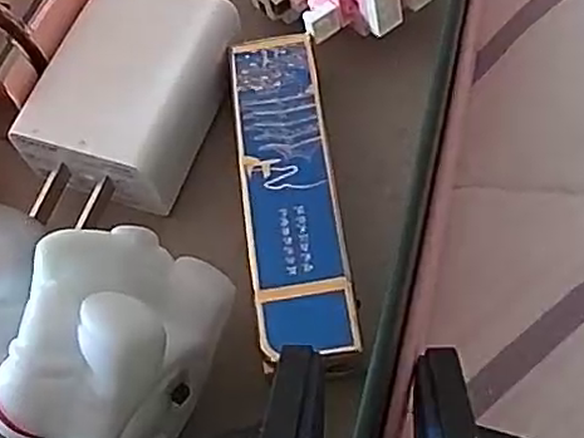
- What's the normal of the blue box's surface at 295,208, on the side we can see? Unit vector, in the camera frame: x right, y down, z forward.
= (-0.11, -0.44, -0.89)
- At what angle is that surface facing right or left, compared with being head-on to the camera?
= 7 degrees left.
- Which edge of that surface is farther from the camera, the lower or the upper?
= The upper edge.
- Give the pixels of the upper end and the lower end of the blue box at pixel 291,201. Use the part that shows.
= 264,39 and 319,362
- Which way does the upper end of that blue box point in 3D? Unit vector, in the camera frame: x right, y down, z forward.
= (-0.15, -0.88, 0.46)
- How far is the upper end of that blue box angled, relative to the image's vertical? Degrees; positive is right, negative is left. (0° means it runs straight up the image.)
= -10
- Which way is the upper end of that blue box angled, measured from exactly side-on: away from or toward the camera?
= Away from the camera.
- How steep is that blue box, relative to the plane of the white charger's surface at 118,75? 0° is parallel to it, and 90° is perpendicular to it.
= 1 degree.
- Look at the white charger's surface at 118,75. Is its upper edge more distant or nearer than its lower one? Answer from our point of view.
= More distant.
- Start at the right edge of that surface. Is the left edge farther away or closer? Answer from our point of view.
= Farther away.
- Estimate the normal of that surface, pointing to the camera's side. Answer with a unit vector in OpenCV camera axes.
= (-0.09, -0.43, -0.90)
